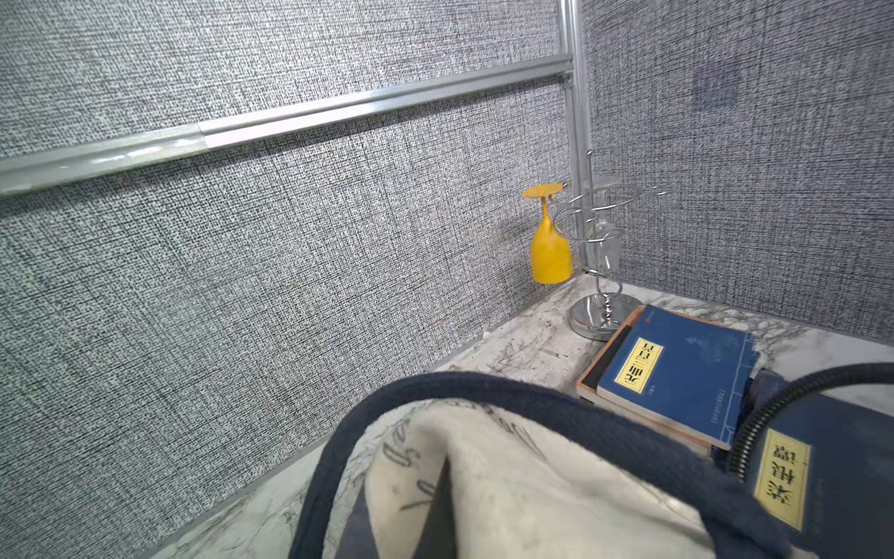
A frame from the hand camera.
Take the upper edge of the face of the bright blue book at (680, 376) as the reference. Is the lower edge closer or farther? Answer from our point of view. closer
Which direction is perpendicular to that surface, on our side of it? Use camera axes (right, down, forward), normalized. [-0.16, -0.85, -0.51]
